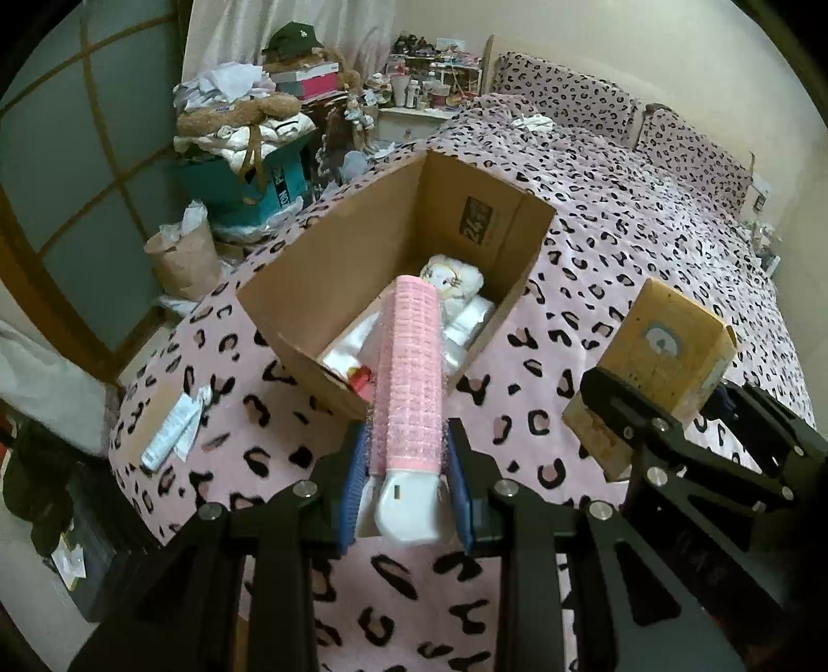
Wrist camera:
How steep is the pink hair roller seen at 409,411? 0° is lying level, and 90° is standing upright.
3 degrees
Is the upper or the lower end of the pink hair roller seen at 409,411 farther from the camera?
the upper end
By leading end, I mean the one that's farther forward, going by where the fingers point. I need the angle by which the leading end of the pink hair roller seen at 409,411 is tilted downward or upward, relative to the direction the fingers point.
upward by 43 degrees
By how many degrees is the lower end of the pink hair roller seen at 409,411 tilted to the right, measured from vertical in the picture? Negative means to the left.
0
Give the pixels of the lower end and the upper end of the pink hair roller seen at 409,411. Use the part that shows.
409,545 and 410,275
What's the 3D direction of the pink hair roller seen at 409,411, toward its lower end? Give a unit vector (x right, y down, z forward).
(0.01, 0.83, -0.55)
